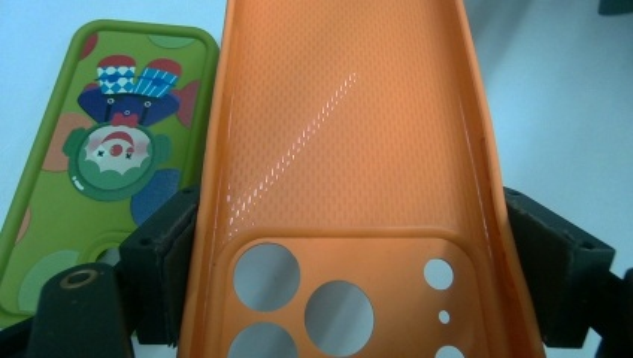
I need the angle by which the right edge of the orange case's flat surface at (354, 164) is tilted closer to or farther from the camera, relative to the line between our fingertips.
farther by 2 degrees
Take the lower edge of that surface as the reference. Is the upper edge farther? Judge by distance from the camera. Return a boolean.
true
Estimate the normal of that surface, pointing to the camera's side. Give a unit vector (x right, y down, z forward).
[0.04, -0.37, -0.93]
